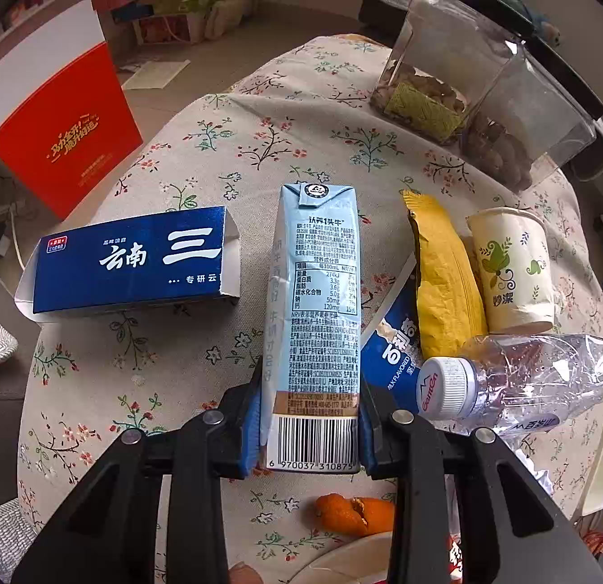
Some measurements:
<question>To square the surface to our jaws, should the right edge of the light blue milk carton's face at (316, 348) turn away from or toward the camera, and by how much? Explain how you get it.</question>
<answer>Normal (right, down, forward): [-0.03, -0.29, -0.96]
Line between the fingertips: [1.00, 0.01, -0.01]
Result: Turn it 1 degree away from the camera</answer>
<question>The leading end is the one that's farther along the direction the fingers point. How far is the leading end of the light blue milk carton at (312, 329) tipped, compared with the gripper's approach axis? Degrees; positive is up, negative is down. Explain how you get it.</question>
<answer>Ends: upper (317, 183); lower (306, 473)
Axis, lower to upper (right, down, forward): [0.05, -0.96, 0.29]
Fingers: [0.01, -0.24, 0.97]
Result: 59</answer>
